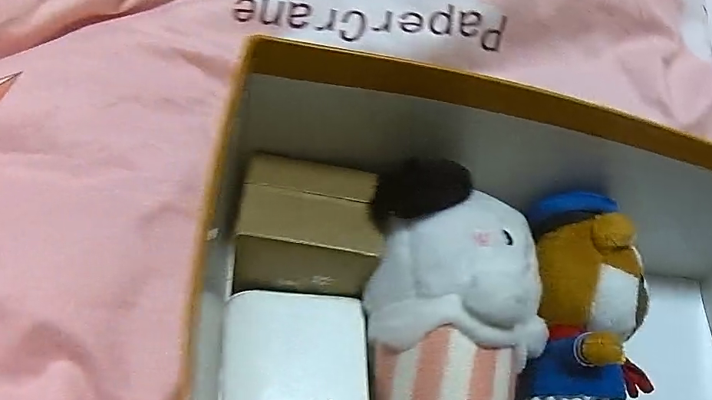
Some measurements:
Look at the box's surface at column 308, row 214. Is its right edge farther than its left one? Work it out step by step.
Normal (right, down, forward): (0.21, -0.56, -0.80)
Result: Yes

